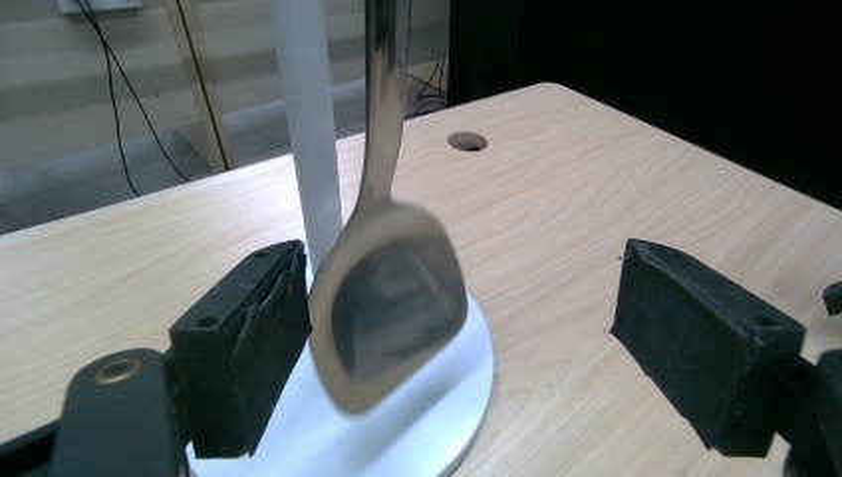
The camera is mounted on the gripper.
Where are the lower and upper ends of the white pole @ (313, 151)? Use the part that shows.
(327, 285) and (298, 0)
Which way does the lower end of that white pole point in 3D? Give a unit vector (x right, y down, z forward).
x=-0.07, y=0.75, z=0.66
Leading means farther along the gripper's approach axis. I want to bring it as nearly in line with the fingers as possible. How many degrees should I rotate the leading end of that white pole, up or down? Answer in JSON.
{"turn": "up", "degrees": 66}
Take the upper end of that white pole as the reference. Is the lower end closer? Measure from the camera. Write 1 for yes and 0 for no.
0
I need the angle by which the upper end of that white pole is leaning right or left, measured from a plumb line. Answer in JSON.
{"direction": "right", "degrees": 2}
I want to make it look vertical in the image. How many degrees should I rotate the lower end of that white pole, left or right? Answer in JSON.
{"turn": "left", "degrees": 6}
